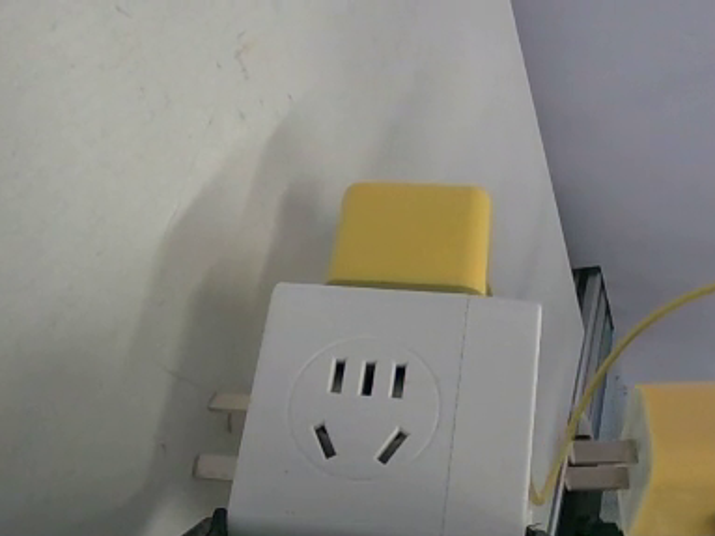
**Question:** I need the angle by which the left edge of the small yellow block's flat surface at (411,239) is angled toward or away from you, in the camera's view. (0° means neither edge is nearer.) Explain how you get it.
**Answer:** Normal (right, down, forward): (-0.10, -0.59, -0.80)
Result: away by 3 degrees

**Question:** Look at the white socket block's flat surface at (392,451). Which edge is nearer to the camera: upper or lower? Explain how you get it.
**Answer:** Normal (right, down, forward): (-0.09, -0.57, -0.82)
Result: lower

